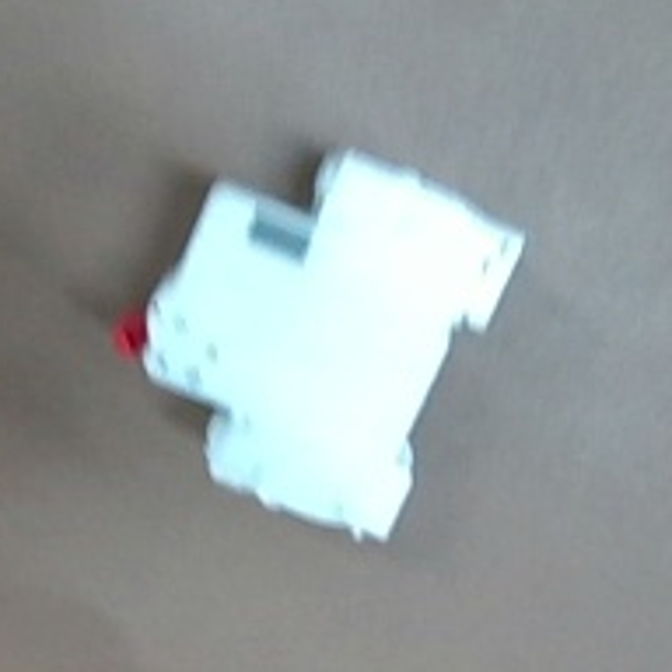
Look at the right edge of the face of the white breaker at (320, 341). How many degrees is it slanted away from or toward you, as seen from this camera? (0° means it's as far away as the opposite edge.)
away by 3 deg
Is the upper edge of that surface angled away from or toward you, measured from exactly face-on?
toward
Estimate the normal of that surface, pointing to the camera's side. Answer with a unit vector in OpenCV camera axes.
x=0.06, y=0.14, z=-0.99
